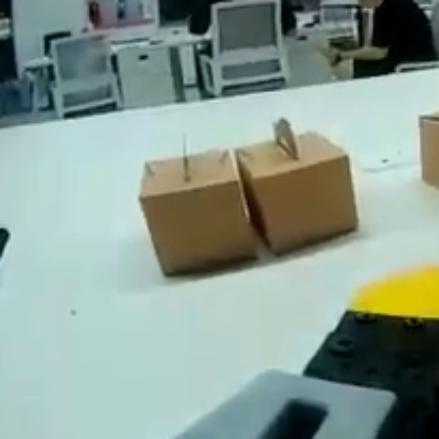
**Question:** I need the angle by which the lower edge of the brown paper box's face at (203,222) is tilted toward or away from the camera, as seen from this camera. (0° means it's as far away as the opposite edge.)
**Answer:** Away by 26°

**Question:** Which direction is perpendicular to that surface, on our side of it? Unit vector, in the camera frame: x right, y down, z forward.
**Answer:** x=0.09, y=0.42, z=-0.90

